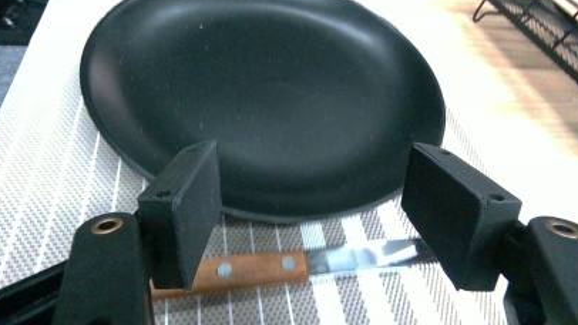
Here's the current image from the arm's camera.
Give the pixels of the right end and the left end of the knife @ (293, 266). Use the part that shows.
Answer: (432, 248) and (153, 283)
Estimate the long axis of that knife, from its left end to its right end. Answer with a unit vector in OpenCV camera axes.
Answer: x=0.94, y=-0.01, z=0.35
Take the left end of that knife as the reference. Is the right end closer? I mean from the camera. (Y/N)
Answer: N
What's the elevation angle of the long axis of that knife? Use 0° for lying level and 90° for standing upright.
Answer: 6 degrees
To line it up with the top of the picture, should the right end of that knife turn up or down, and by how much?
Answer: turn it 7 degrees down
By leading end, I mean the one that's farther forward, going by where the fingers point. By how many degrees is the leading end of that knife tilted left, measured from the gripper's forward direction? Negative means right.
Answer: -71
